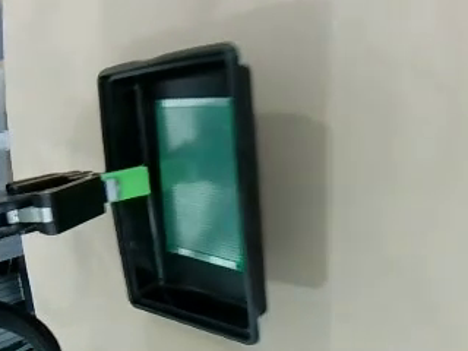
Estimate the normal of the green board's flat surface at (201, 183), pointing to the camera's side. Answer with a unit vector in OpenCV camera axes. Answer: x=-0.67, y=0.18, z=-0.72
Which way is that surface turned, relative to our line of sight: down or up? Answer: down
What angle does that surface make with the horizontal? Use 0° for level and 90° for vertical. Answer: 5°
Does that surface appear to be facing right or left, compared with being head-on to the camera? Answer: left
